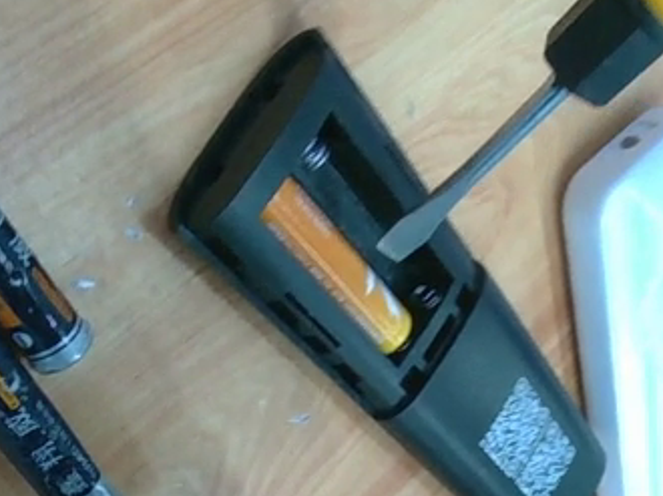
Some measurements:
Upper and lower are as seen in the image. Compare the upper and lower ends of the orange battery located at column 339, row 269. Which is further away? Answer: Lower.
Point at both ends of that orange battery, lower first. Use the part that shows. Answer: column 405, row 342 and column 270, row 194
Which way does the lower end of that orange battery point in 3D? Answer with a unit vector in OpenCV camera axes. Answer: x=0.55, y=0.60, z=0.58
